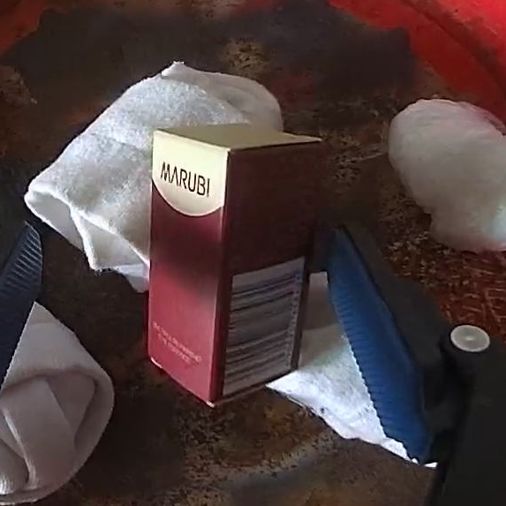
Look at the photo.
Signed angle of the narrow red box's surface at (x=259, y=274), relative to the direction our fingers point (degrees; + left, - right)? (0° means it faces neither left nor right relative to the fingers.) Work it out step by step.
Normal (right, down, forward): [0.58, 0.35, -0.74]
Fingers: [-0.13, -0.53, 0.84]
Result: -28
